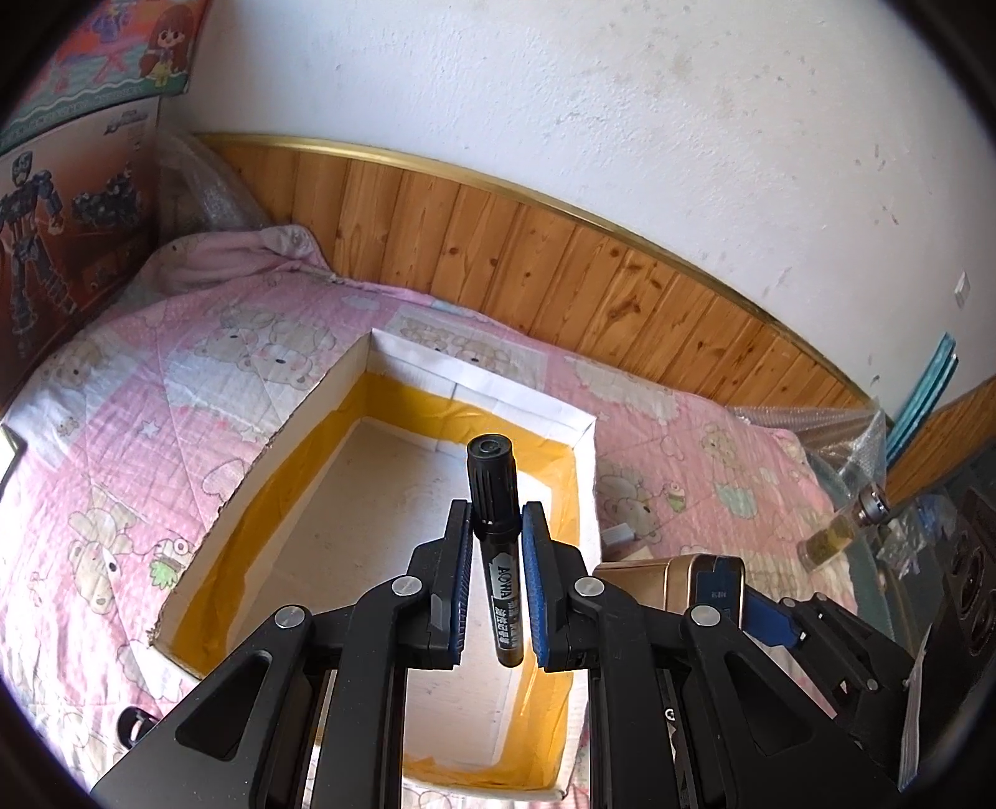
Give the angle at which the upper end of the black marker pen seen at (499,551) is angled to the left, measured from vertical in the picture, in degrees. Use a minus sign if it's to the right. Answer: 6
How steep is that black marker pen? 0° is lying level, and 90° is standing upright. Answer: 60°
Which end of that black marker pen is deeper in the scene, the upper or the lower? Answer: lower
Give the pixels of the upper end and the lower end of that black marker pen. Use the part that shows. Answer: (486,433) and (513,667)
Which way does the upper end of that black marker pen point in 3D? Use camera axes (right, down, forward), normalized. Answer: (-0.08, -0.91, -0.40)
